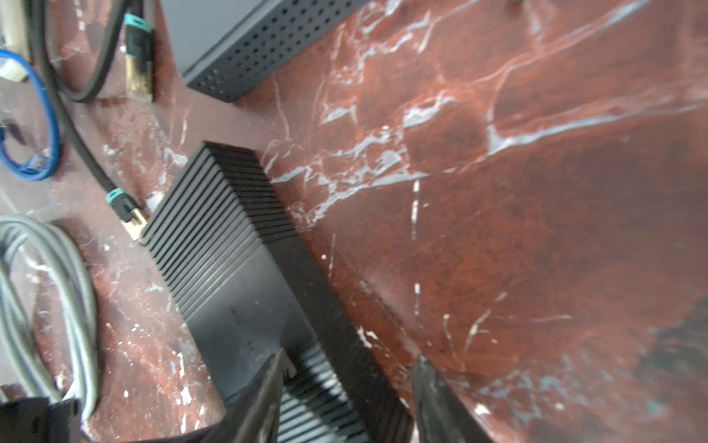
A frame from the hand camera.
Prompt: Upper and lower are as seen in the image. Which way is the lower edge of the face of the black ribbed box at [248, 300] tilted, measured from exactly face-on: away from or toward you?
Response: away

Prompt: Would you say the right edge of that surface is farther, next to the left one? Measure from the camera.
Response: no

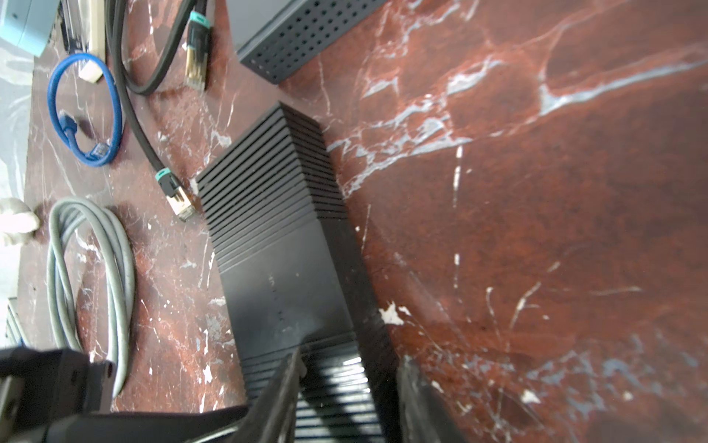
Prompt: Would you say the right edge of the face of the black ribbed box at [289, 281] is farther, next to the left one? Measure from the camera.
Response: no

